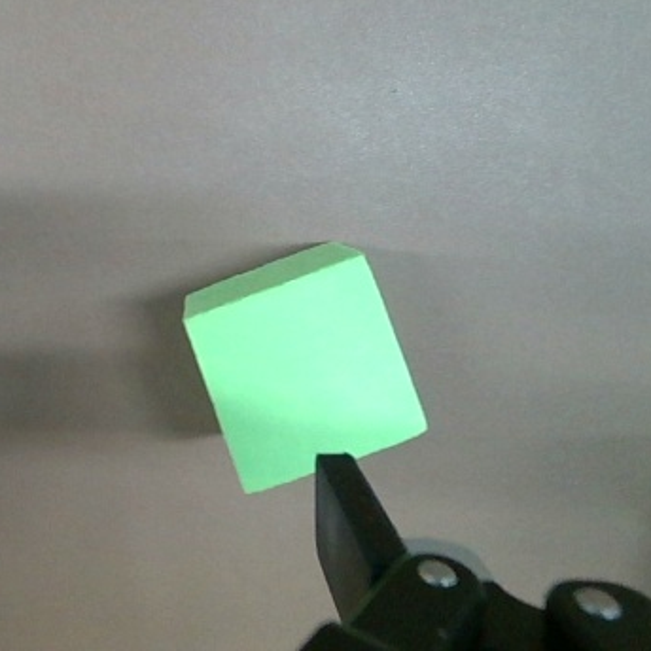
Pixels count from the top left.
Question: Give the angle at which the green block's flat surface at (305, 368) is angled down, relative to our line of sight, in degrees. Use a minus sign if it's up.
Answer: 14

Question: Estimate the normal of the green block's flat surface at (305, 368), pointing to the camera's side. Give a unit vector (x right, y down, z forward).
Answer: x=0.14, y=0.19, z=-0.97

